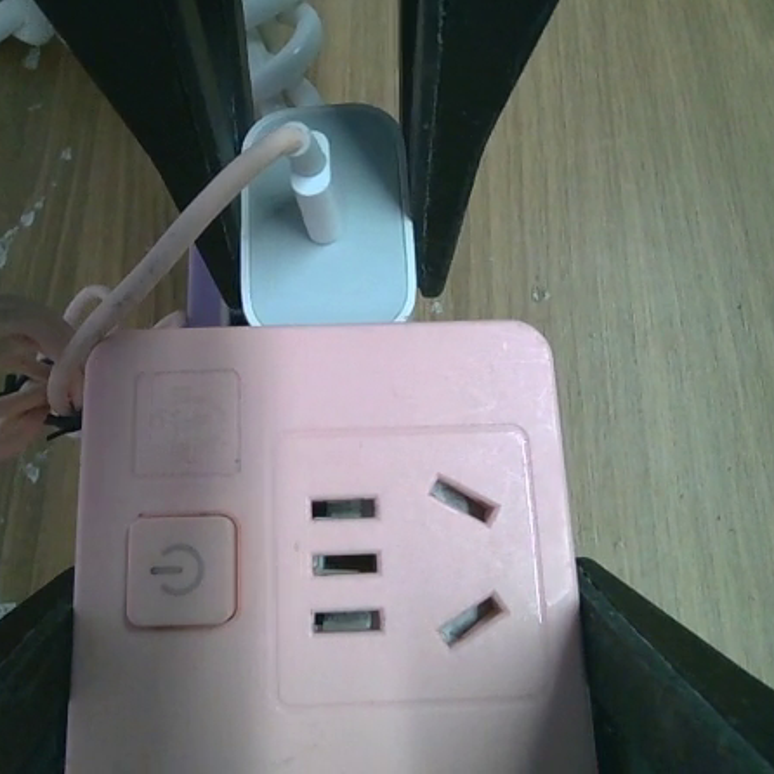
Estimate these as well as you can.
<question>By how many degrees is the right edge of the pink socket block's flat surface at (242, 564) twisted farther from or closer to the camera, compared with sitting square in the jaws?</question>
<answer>0 degrees</answer>
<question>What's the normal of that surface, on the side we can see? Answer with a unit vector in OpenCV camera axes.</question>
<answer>(0.07, -0.21, -0.98)</answer>
